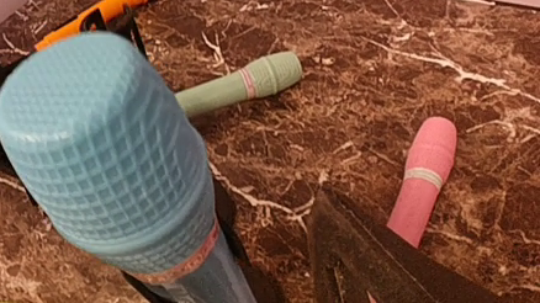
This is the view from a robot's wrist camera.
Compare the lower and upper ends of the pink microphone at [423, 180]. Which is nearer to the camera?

the lower end

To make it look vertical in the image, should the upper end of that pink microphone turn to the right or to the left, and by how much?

turn it 19 degrees to the left

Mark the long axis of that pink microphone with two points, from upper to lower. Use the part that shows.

[442, 117] and [399, 242]

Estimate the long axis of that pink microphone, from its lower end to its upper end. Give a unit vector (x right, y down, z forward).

(0.45, -0.83, 0.33)

